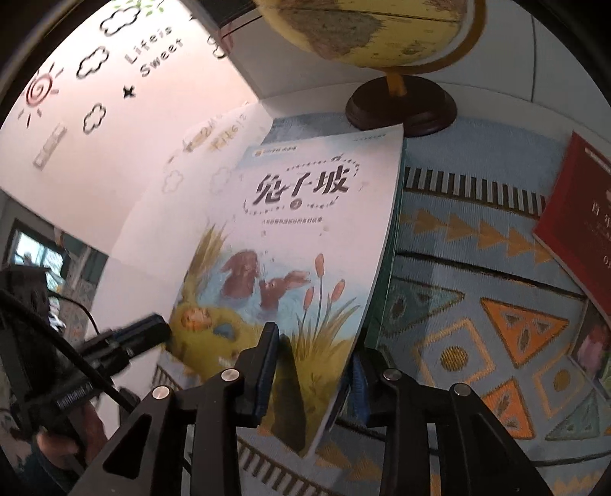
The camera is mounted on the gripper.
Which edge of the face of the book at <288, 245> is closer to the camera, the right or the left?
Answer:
the right edge
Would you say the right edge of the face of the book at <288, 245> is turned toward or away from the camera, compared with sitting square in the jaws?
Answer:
toward the camera
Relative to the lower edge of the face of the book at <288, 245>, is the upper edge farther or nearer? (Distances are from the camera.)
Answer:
farther
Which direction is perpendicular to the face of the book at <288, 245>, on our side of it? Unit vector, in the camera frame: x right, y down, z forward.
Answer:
(-0.41, -0.45, -0.79)
